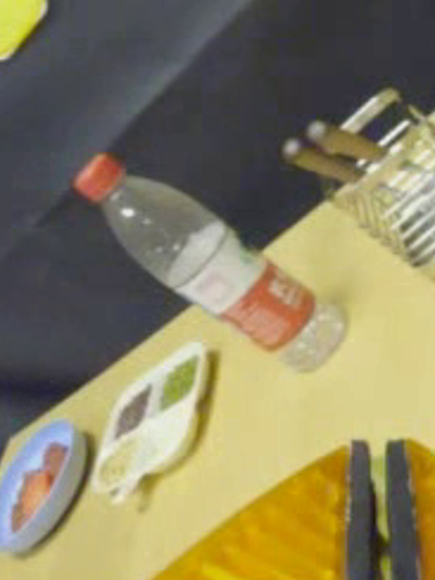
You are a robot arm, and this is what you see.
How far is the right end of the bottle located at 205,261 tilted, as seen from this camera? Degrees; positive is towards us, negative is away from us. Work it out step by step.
Ends: right 330,353; left 86,165
Axis, left to right (right, down, forward): x=0.73, y=0.62, z=0.29
Result: -15
